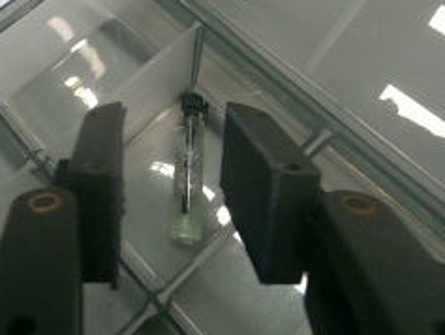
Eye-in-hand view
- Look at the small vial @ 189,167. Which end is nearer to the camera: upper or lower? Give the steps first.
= Ends: upper 193,94; lower 184,242
Axis, lower to upper (right, down, forward): x=0.04, y=-0.97, z=0.25
Result: lower
